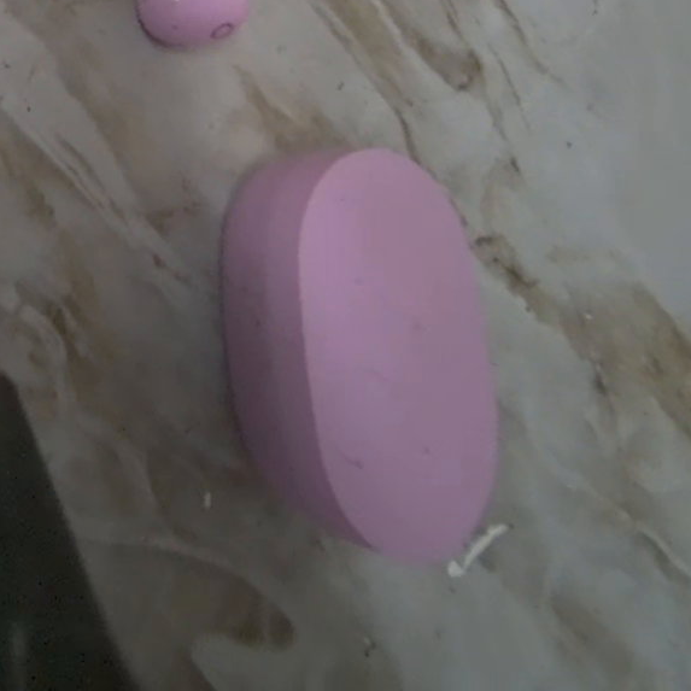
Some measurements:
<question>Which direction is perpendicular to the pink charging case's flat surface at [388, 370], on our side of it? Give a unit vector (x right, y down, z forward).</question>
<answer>[0.70, 0.08, -0.71]</answer>
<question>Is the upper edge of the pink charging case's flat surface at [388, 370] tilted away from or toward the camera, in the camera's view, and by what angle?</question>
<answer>8 deg toward</answer>
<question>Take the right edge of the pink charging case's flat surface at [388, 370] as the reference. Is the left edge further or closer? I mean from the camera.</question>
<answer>closer</answer>
